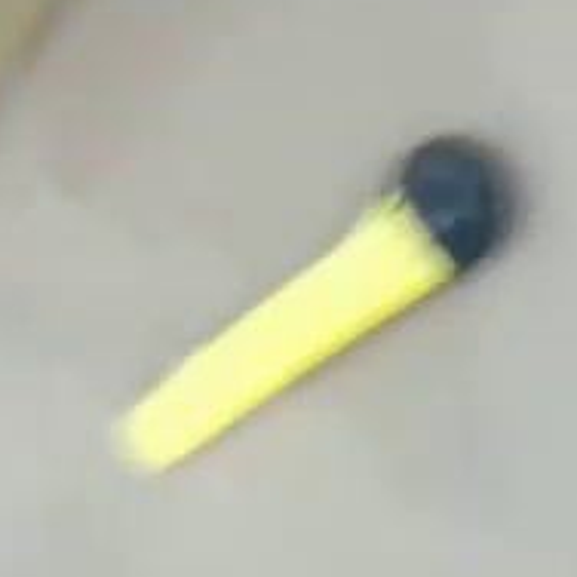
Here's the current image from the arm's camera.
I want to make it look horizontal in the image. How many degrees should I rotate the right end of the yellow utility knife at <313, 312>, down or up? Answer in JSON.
{"turn": "down", "degrees": 37}
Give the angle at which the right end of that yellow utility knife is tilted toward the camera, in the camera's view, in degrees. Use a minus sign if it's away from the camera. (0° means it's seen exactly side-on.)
28
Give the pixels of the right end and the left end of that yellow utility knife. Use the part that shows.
<506, 176> and <129, 461>
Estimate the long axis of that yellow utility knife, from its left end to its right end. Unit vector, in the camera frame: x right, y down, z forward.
(0.70, -0.54, -0.46)
